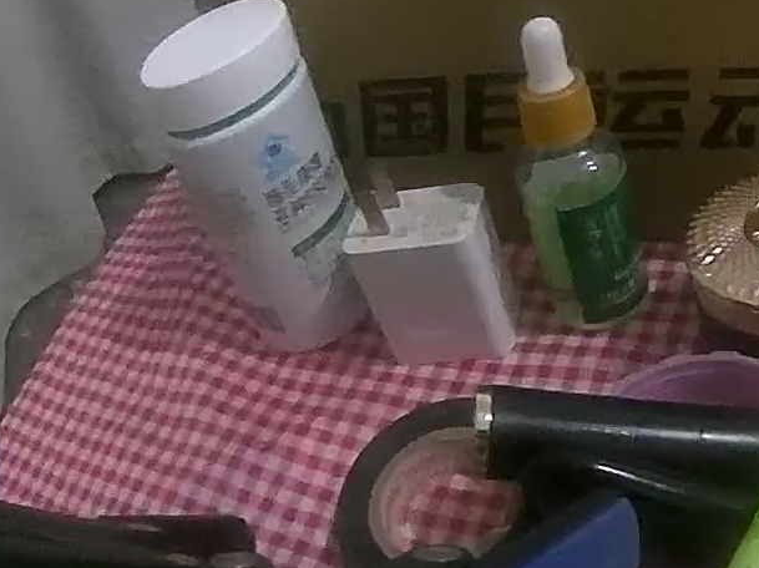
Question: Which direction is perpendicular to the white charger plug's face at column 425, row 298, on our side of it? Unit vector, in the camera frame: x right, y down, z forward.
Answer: (-0.26, 0.66, -0.70)

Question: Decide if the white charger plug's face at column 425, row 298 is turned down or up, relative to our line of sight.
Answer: down

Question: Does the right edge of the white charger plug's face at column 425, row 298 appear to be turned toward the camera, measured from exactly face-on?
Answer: yes

